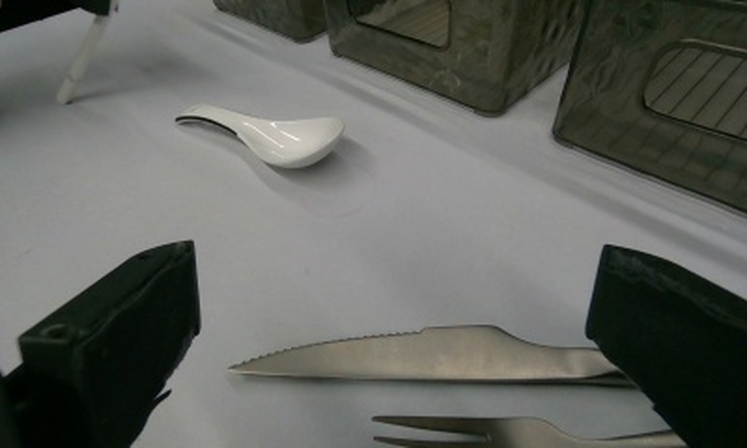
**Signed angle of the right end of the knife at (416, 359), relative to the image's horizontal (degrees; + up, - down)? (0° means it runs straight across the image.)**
0

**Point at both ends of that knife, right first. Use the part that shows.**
(627, 358) and (231, 359)

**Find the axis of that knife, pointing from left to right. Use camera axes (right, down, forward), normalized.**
[0.99, -0.05, -0.09]

